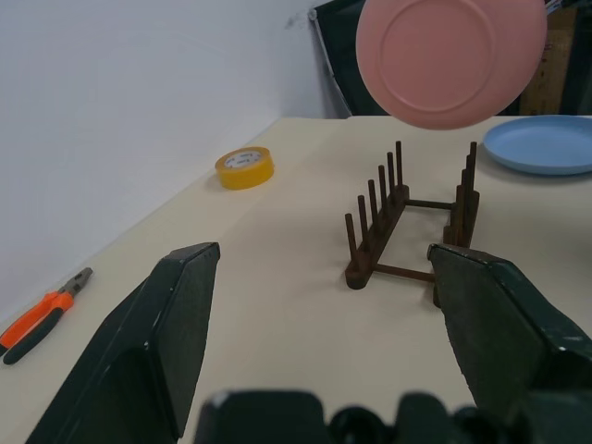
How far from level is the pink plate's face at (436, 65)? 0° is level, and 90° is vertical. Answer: 83°
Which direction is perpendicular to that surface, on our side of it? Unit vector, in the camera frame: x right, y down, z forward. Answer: x=-0.44, y=0.48, z=-0.76
